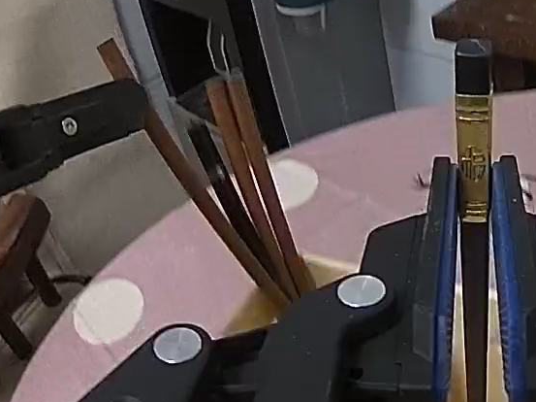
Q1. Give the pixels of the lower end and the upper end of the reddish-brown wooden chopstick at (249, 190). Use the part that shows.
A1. (291, 299) and (212, 78)

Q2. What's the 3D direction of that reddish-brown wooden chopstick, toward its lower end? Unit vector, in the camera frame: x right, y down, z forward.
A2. x=0.32, y=0.92, z=0.21

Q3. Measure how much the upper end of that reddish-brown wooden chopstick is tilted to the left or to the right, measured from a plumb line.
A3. To the right by 2 degrees

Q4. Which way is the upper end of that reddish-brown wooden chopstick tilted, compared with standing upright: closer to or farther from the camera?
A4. Farther from the camera

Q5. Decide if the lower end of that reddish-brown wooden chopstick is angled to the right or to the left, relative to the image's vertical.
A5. To the right

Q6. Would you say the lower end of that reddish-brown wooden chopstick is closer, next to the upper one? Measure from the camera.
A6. No

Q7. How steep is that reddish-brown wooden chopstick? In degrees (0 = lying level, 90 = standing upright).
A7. 64 degrees

